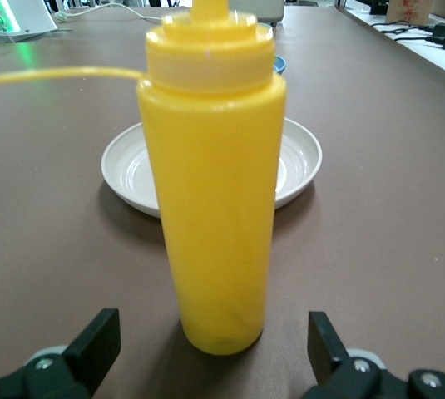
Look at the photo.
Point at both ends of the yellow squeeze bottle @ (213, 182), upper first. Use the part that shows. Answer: (195, 0) and (230, 354)
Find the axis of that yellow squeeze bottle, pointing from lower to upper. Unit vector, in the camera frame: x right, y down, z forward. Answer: (-0.07, -0.81, -0.59)
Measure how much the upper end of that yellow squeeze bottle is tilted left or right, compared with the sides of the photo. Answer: 6 degrees left
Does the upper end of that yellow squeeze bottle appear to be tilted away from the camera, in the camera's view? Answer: no
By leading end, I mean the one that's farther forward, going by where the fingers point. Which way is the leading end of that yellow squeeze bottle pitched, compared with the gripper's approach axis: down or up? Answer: down
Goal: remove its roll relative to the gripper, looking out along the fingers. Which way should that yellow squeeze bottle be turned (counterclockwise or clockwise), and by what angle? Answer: turn it 2 degrees clockwise
